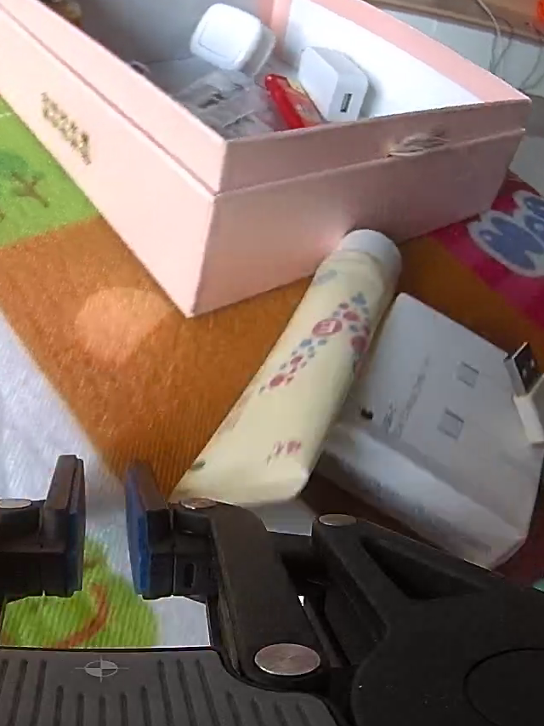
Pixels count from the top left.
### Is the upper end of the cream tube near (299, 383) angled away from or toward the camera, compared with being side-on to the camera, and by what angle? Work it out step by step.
Ends: upper (381, 233); lower (209, 527)
Axis, lower to upper (right, down, forward): x=0.41, y=-0.63, z=0.66
Result: 45 degrees away from the camera.

